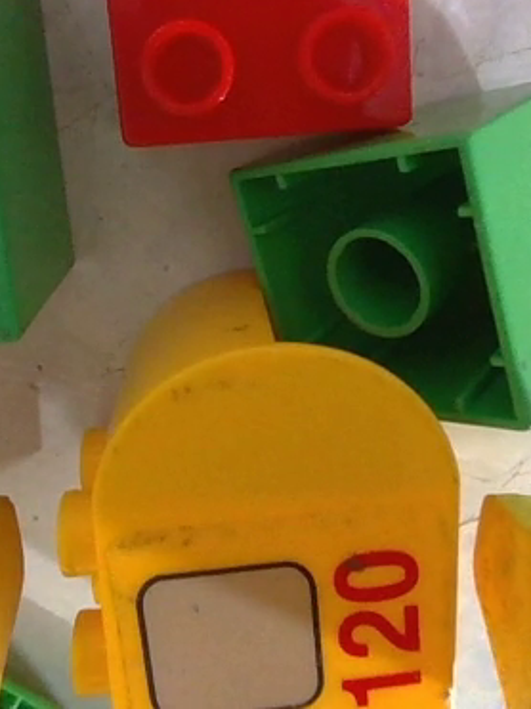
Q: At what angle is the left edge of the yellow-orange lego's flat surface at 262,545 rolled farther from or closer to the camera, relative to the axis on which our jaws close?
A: 3 degrees closer to the camera.
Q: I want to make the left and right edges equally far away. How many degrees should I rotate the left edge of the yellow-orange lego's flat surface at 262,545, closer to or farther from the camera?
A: Turn it 5 degrees farther from the camera.
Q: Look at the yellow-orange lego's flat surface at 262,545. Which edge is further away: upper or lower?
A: The lower edge.
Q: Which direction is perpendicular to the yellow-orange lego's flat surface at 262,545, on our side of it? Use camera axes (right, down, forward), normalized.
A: (0.08, 0.27, -0.96)
